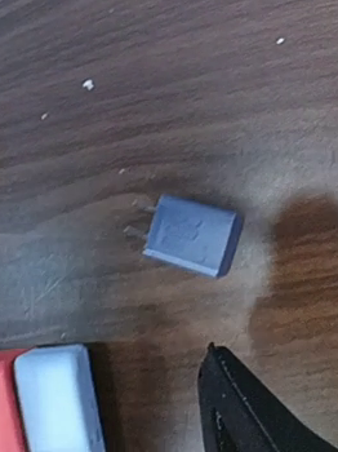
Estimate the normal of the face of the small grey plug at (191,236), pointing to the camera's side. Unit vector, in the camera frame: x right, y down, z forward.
x=-0.30, y=-0.05, z=-0.95

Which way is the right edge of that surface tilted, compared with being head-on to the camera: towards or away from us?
towards

